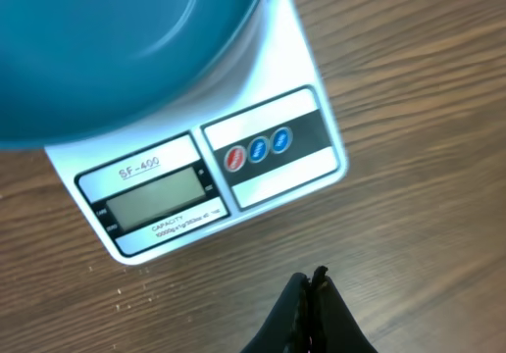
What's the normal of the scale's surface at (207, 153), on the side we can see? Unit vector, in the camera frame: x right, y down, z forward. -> (0.01, 0.25, -0.97)
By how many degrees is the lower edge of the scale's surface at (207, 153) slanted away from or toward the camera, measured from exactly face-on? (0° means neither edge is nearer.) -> Away by 10°.
